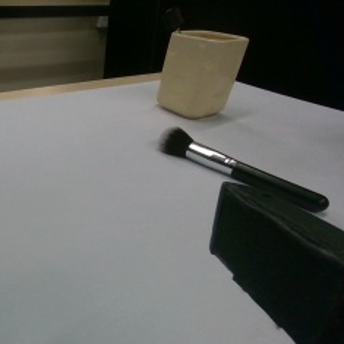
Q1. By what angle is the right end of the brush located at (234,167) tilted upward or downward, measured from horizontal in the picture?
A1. 23° down.

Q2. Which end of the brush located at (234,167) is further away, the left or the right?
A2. Left.

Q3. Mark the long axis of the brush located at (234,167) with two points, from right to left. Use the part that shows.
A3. (326,207) and (161,136)

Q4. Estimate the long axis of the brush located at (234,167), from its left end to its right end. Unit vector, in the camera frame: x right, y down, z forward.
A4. [0.84, 0.45, -0.30]

